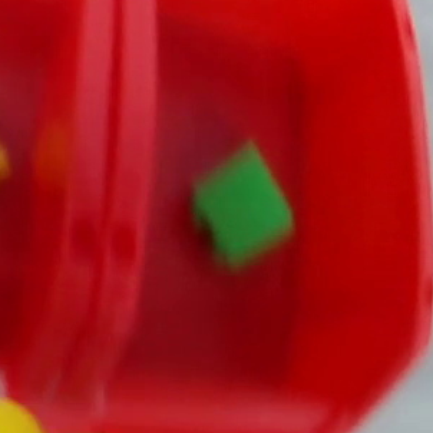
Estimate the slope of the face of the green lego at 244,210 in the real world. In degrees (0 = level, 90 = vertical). 27 degrees.
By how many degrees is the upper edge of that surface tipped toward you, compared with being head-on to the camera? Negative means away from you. 7
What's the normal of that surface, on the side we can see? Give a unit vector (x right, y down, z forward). (0.07, 0.13, -0.99)
